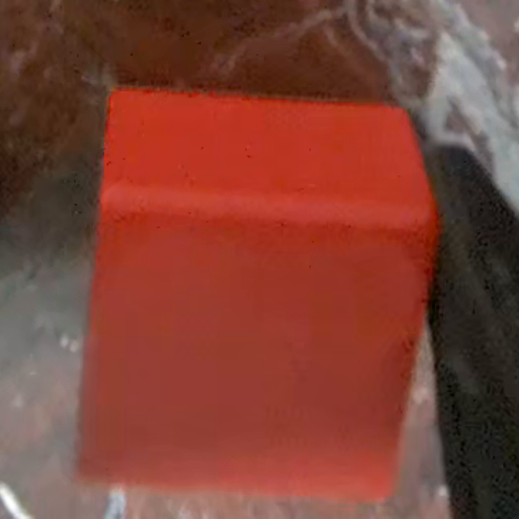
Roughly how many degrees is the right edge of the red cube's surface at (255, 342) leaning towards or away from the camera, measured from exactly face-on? Away from the camera by 7 deg.
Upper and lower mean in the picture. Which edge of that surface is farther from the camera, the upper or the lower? The lower edge.
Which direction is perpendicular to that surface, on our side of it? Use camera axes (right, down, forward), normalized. x=0.09, y=0.68, z=-0.73
